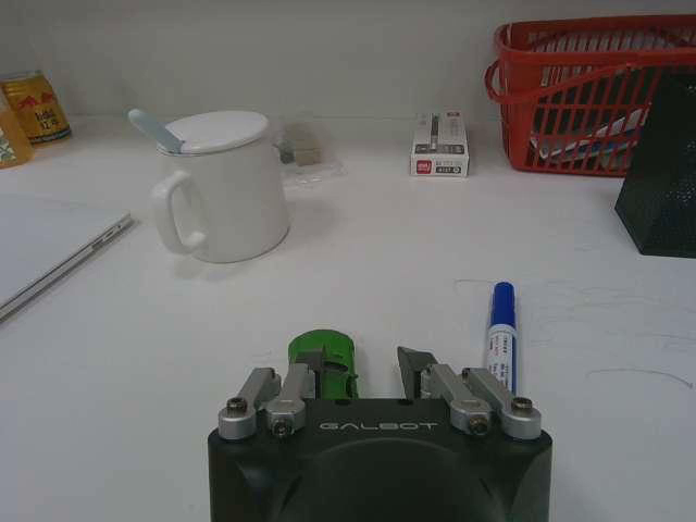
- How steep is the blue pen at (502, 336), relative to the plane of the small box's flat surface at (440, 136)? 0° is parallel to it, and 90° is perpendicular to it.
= 2 degrees
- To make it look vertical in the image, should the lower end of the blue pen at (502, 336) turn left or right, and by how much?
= 0 degrees
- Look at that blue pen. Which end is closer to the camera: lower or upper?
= Lower
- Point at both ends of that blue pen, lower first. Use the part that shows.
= (502, 393) and (502, 282)
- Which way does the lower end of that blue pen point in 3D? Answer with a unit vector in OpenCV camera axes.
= [-0.28, 0.56, -0.78]
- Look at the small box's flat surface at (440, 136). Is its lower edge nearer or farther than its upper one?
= Nearer
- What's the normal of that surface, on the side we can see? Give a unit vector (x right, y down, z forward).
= [-0.06, -0.80, -0.59]
